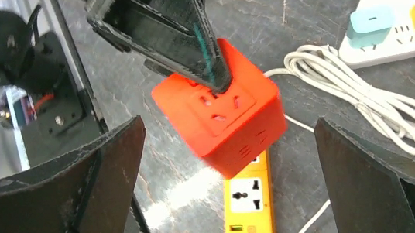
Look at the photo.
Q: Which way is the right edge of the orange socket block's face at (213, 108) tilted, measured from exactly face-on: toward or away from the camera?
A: Toward.
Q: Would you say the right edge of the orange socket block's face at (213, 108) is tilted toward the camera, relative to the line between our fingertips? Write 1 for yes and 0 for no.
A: 1
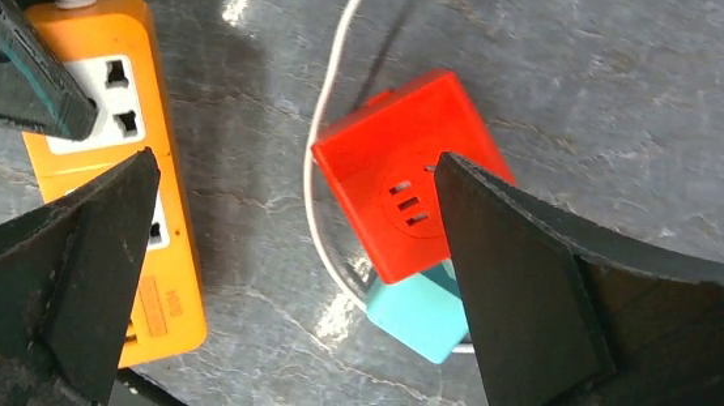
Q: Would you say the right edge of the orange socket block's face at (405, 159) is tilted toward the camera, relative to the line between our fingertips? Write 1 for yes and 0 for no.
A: 1
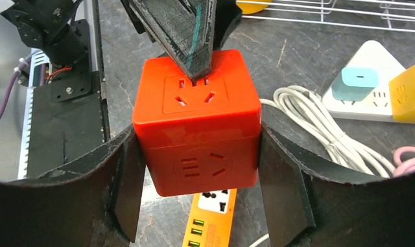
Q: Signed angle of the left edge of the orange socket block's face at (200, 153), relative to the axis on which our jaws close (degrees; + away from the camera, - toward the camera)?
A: -4
